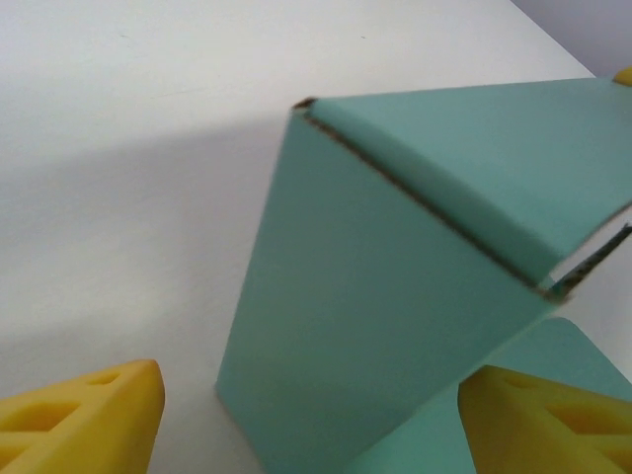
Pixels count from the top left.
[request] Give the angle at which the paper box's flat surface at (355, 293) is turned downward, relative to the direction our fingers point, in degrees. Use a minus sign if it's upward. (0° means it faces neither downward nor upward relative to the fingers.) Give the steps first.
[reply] Normal (right, down, forward): (-0.64, 0.38, -0.66)
Fingers: (0.01, -0.44, 0.90)
Result: 3
